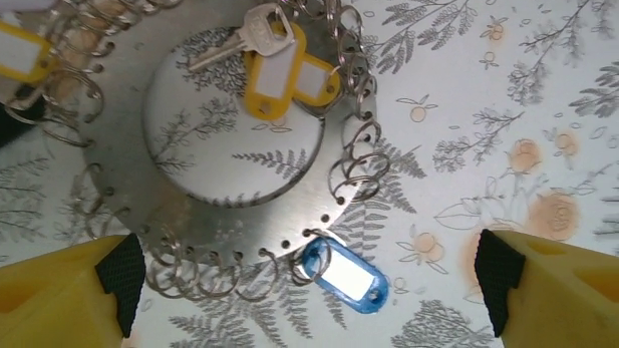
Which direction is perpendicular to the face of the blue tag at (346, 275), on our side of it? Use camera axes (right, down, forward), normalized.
[0.18, 0.11, -0.98]
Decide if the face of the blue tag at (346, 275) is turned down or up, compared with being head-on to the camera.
Down.
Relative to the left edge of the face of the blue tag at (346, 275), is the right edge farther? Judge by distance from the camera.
Yes.
